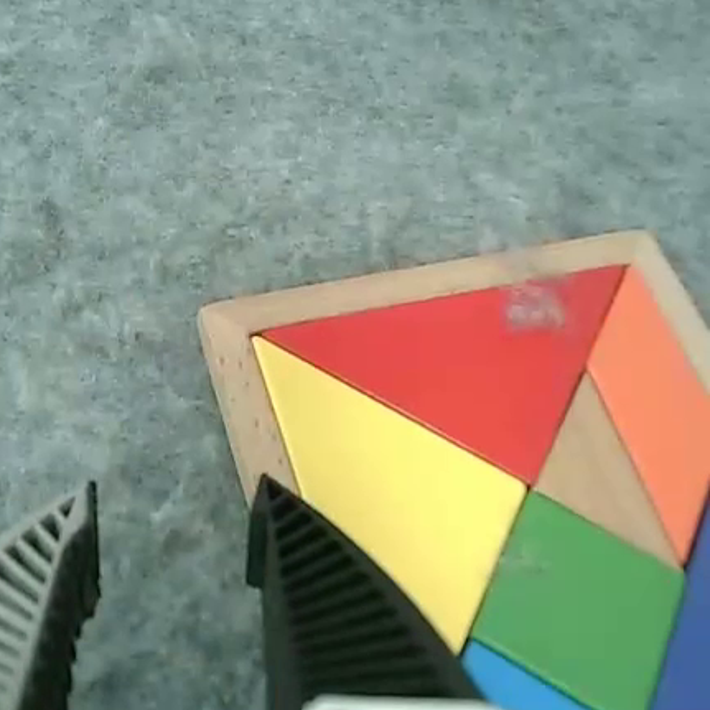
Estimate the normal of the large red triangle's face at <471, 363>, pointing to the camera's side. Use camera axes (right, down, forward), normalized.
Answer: (0.25, -0.45, -0.86)
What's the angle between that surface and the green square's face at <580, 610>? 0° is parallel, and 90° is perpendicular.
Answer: 1°
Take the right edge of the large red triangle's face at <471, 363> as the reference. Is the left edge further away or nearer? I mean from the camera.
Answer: nearer
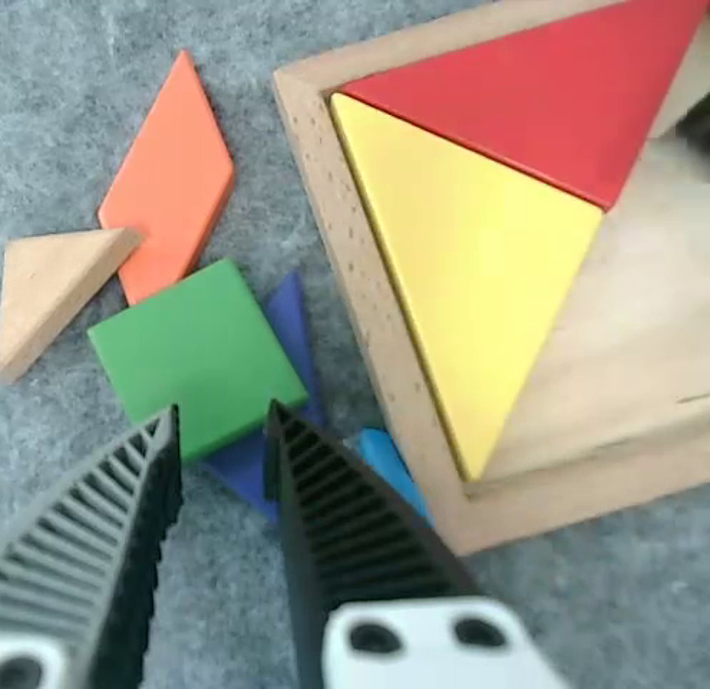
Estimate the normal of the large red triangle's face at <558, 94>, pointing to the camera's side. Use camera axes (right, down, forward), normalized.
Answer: (0.10, -0.22, -0.97)
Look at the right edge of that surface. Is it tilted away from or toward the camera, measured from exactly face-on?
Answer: away from the camera
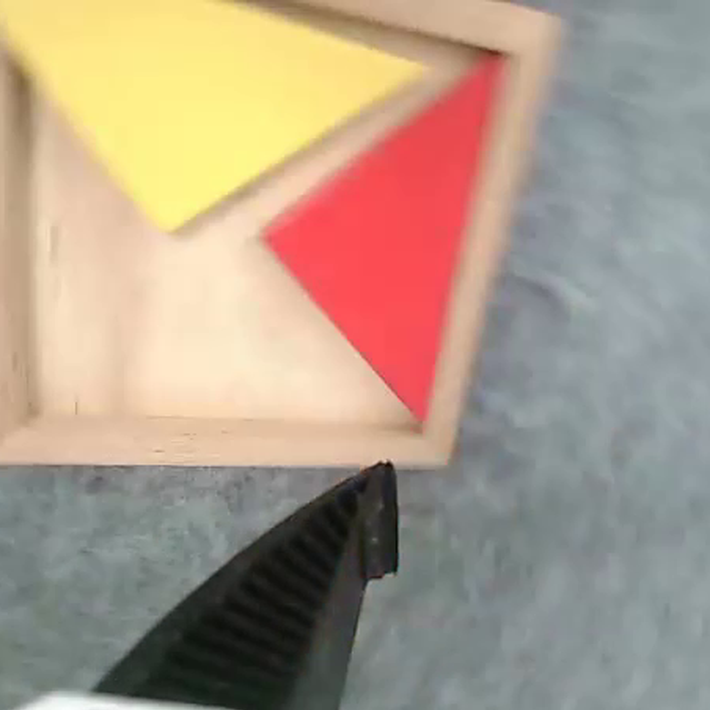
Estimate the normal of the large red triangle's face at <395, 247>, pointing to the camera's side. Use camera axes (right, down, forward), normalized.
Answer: (0.16, 0.39, -0.91)
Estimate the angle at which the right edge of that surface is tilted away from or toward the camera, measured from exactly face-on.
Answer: away from the camera by 12°
